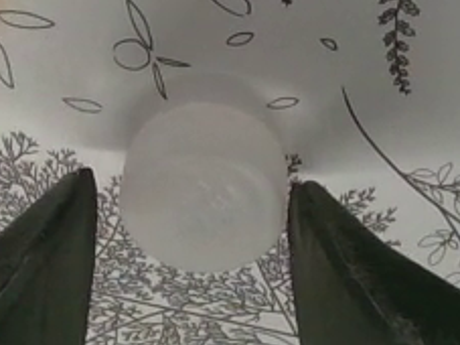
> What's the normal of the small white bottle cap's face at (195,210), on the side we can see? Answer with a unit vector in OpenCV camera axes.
[0.09, 0.42, -0.90]
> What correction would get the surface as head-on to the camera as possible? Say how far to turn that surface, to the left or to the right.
Turn it 3° left
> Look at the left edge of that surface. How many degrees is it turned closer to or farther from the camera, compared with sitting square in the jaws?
3° closer
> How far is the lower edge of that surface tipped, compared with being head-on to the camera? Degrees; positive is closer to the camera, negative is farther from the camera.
-27
